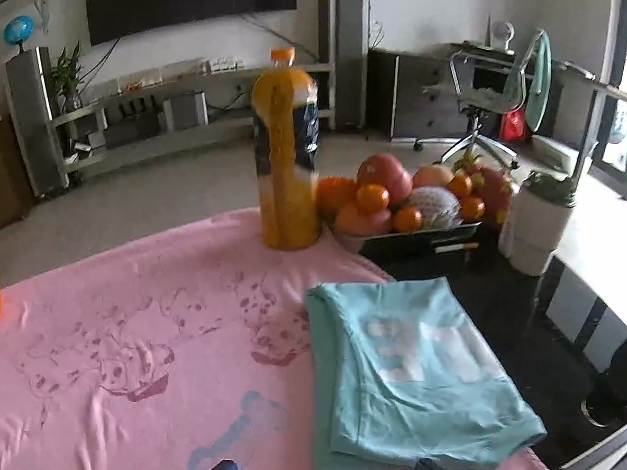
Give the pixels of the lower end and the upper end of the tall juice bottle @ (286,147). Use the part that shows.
(288,249) and (286,48)

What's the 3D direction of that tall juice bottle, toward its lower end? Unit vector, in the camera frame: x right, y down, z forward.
(-0.01, 0.89, 0.45)

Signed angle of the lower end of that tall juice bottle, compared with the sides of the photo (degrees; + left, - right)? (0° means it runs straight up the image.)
0

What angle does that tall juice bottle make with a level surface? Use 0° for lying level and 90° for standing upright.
87 deg

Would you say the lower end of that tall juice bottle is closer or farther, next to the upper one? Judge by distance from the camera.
farther

